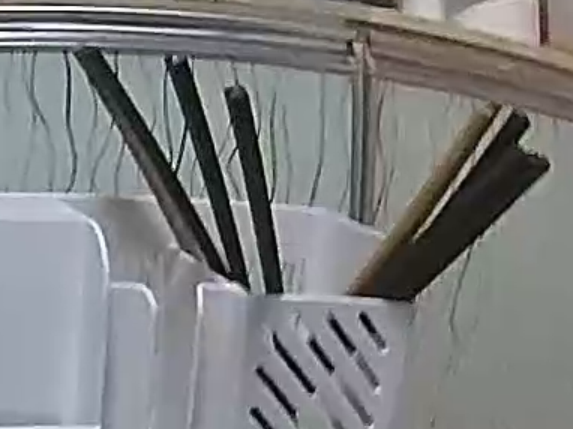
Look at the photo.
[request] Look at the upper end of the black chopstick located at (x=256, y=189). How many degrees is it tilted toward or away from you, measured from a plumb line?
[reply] toward by 38 deg
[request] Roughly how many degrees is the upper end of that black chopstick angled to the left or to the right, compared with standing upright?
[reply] left by 13 deg
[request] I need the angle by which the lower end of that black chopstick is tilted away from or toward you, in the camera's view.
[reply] away by 44 deg
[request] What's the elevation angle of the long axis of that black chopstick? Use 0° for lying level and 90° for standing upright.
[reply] 51 deg
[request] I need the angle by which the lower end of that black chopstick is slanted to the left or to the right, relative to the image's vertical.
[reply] right by 11 deg
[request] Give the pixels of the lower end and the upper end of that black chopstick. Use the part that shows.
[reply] (x=274, y=294) and (x=234, y=84)
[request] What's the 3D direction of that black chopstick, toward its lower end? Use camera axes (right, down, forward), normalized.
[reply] [0.07, 0.71, 0.70]
